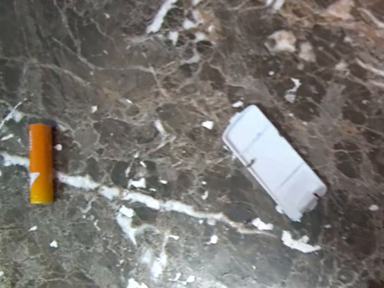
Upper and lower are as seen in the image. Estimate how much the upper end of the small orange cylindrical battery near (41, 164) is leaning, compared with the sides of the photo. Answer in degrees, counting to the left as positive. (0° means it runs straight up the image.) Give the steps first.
Ends: upper (40, 123); lower (41, 203)
Result: 1

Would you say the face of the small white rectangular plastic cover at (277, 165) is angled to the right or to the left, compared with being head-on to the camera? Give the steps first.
Normal (right, down, forward): x=-0.44, y=-0.10, z=-0.89
Result: To the left

